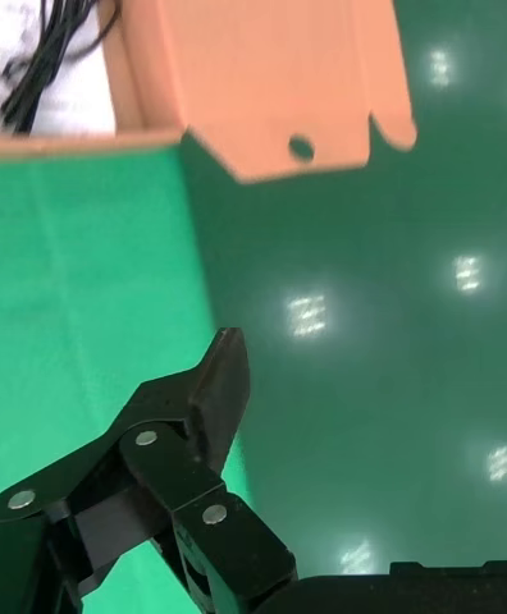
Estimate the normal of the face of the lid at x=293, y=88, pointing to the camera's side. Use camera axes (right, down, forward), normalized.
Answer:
(0.63, 0.32, -0.70)
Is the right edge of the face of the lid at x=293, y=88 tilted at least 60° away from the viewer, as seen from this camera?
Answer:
No.
